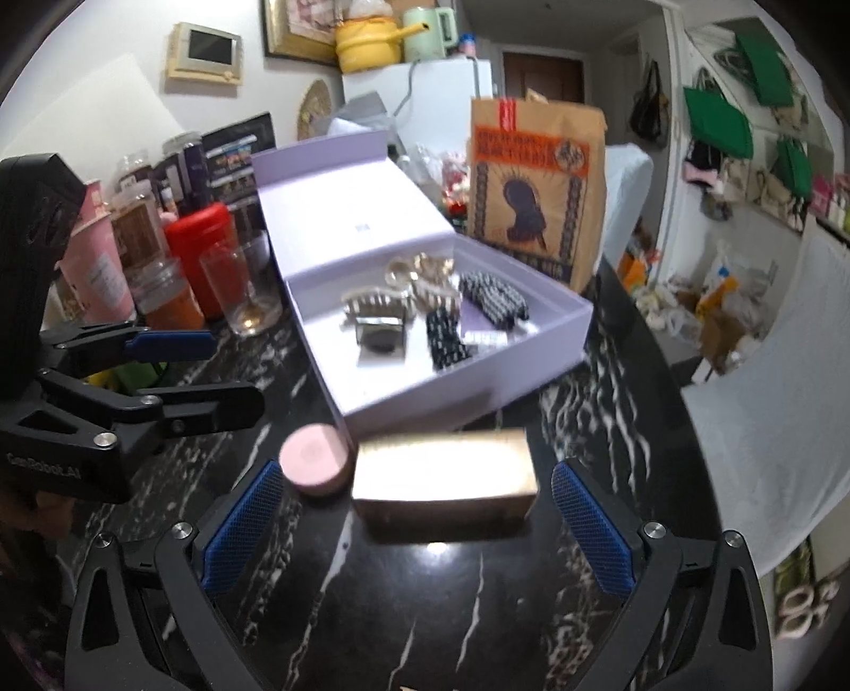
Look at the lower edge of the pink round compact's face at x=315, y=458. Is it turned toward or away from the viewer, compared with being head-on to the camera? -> toward
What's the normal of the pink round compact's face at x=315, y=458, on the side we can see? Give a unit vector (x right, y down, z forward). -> [-0.07, -0.78, -0.62]
